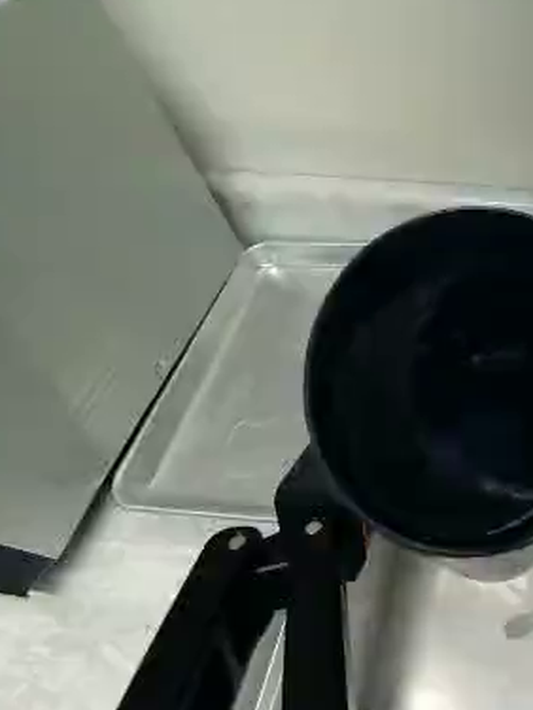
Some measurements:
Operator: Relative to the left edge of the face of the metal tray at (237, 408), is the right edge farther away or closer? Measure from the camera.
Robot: closer
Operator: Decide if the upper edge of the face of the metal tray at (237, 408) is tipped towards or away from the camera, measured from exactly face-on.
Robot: away
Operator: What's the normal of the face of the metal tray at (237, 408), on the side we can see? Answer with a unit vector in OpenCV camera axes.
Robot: (-0.37, -0.57, -0.73)
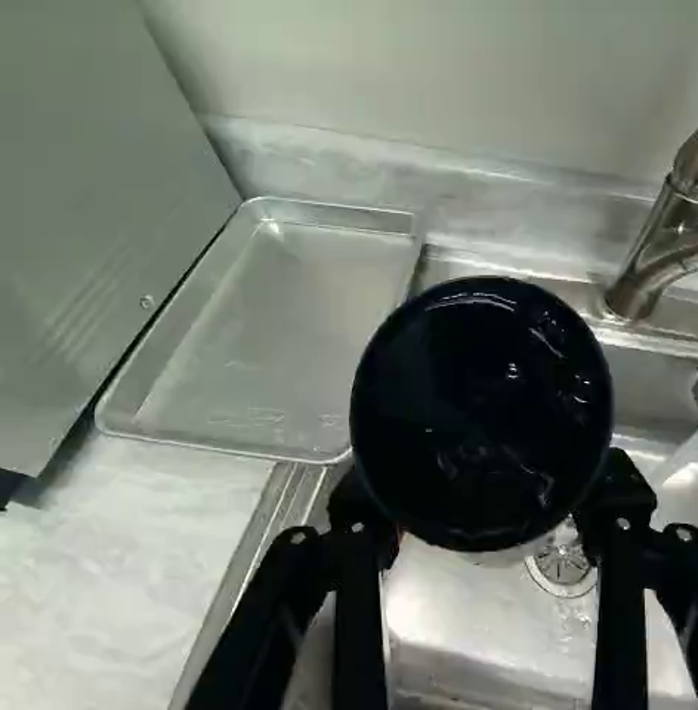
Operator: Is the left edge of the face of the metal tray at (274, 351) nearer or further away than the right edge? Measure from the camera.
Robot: further away
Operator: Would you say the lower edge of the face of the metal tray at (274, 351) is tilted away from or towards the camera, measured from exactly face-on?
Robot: towards
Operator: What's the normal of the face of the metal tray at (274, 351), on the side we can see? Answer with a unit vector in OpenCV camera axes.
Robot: (-0.26, -0.55, -0.80)
